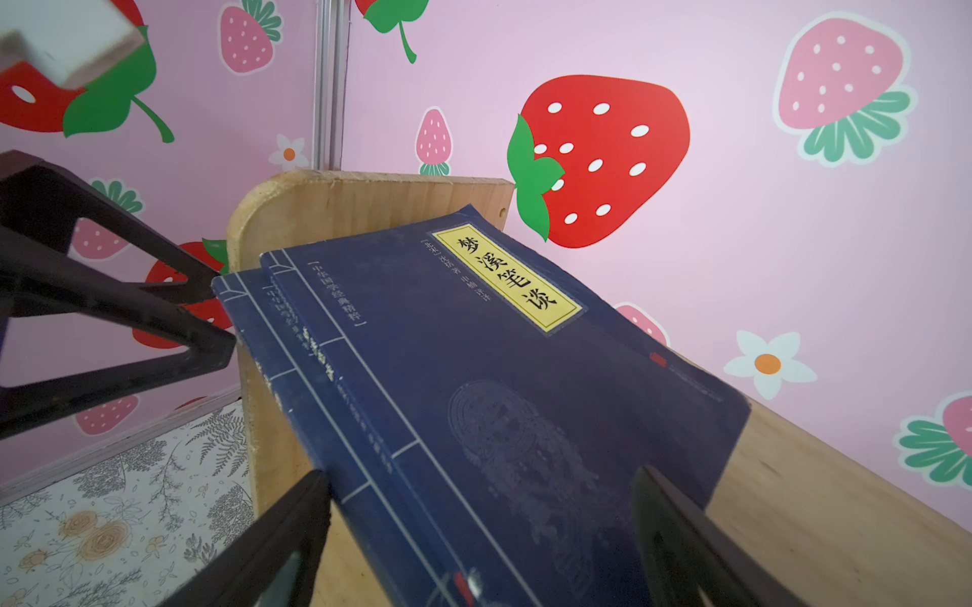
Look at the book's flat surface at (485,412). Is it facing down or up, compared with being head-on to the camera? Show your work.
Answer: Normal (right, down, forward): (0.23, -0.77, -0.60)
Result: up
